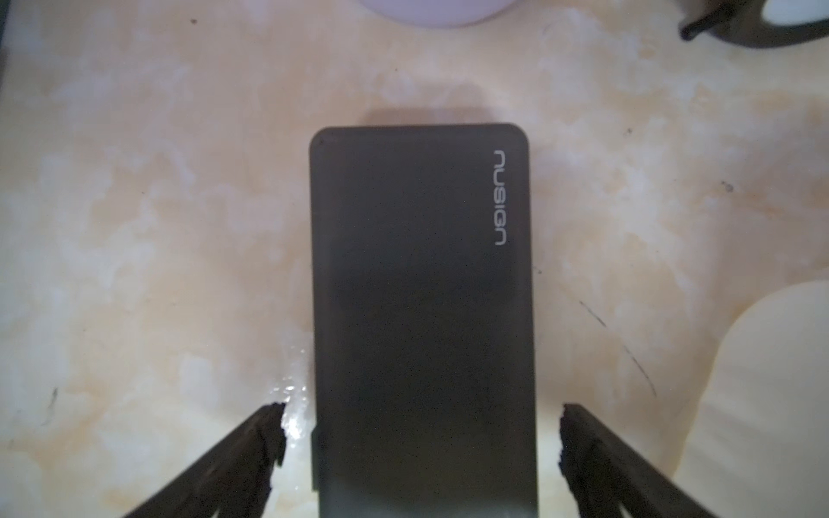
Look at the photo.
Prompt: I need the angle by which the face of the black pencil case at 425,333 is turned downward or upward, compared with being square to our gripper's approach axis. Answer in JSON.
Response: {"direction": "up", "degrees": 27}

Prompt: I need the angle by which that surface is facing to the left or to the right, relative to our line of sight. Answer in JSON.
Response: {"direction": "right", "degrees": 2}

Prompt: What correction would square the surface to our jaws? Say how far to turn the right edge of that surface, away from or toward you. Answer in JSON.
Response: {"turn": "toward", "degrees": 1}

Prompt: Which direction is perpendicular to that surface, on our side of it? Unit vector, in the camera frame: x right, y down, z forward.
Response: (0.00, 0.01, -1.00)

